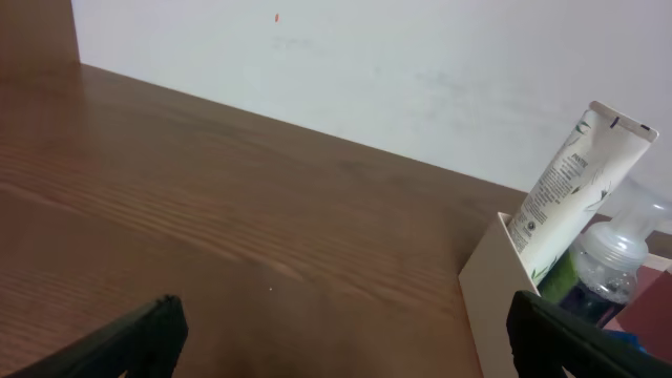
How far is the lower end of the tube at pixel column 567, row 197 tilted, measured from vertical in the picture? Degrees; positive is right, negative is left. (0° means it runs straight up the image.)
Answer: -34
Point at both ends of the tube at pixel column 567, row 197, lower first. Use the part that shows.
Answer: column 516, row 272 and column 624, row 110
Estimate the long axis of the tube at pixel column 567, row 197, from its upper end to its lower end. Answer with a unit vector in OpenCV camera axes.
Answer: (-0.34, 0.87, 0.36)
